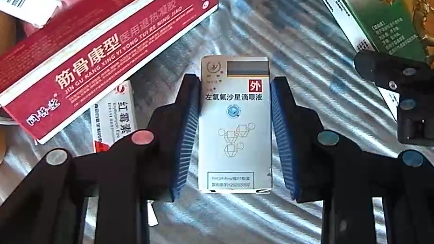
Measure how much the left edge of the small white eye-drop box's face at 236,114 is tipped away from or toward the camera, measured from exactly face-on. 1 degree away
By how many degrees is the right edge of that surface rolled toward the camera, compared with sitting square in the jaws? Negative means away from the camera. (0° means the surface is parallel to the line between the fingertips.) 3
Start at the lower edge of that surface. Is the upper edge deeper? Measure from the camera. yes
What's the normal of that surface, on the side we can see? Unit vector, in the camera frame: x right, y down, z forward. (-0.09, -0.14, -0.99)
